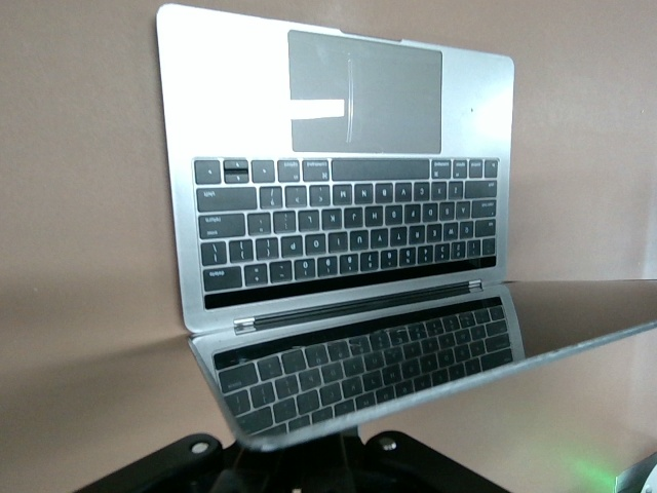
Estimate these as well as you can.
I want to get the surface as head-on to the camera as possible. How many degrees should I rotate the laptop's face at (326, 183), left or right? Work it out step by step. Normal (right, down, forward): x=0.41, y=0.13, z=-0.90
Result: Turn it 24 degrees left
